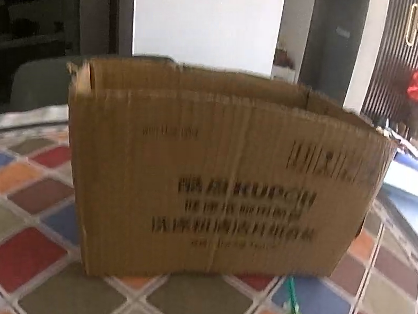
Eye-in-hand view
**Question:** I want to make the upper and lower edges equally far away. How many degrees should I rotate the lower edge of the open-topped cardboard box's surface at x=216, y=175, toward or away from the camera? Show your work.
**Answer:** Normal (right, down, forward): (0.20, 0.44, -0.88)
Result: turn it 30° toward the camera

